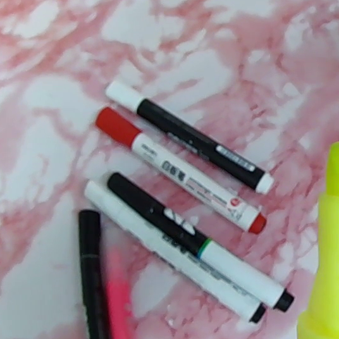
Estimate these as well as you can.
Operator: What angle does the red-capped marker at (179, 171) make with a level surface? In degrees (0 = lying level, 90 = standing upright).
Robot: 1°.
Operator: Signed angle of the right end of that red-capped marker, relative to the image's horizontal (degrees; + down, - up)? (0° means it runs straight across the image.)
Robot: 35
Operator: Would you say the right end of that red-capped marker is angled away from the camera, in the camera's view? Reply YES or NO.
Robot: NO
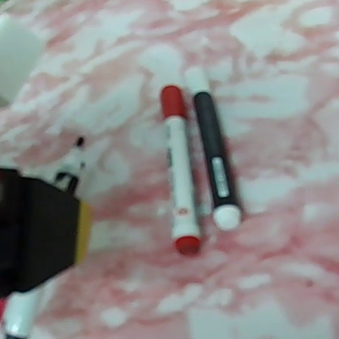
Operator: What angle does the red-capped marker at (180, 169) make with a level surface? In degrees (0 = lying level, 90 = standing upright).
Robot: 1°.
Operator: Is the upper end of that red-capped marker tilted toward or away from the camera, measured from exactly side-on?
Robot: Away.
